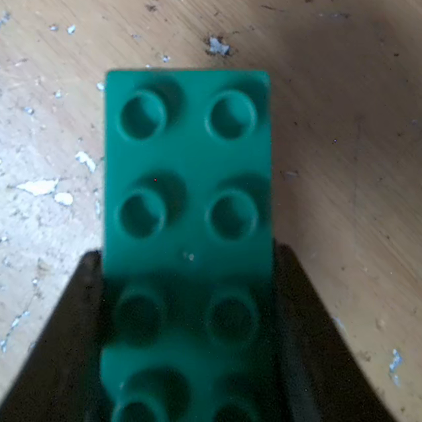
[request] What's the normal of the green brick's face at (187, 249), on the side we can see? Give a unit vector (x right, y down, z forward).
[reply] x=0.06, y=0.21, z=-0.97
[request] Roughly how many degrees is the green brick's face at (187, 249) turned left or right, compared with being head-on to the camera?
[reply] 1° right
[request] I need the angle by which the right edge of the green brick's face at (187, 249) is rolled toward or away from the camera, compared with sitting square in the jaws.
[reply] 1° toward the camera
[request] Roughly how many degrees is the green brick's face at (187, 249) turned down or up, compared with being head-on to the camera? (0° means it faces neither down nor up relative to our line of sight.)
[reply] 16° down
